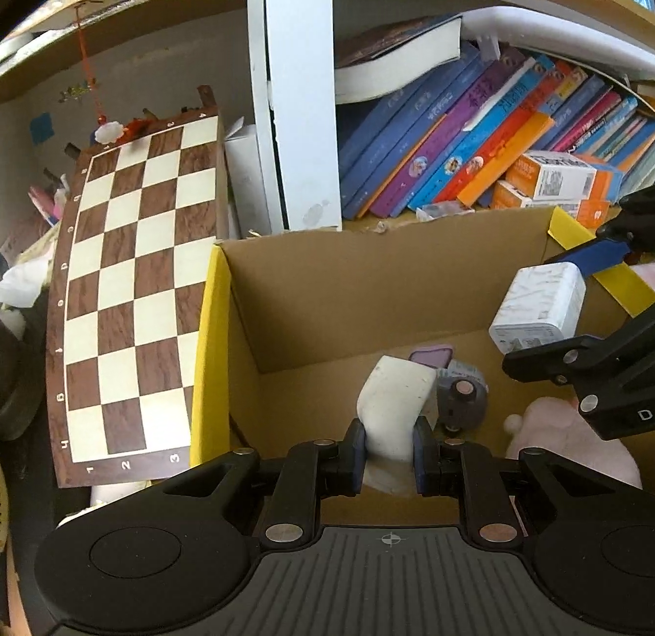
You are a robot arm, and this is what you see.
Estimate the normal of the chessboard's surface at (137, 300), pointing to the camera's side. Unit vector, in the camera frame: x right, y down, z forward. (0.00, -0.32, -0.95)
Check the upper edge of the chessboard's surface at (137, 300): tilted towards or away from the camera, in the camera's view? Away
